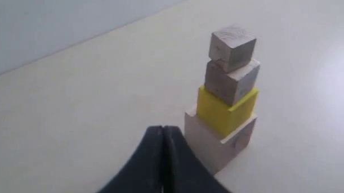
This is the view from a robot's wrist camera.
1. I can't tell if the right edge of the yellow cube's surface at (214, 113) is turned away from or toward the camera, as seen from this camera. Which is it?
toward
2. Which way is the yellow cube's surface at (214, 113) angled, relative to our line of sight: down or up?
down
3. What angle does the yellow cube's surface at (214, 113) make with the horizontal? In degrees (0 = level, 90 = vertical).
89 degrees
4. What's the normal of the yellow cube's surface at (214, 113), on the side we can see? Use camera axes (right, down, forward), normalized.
[-0.75, 0.48, -0.45]
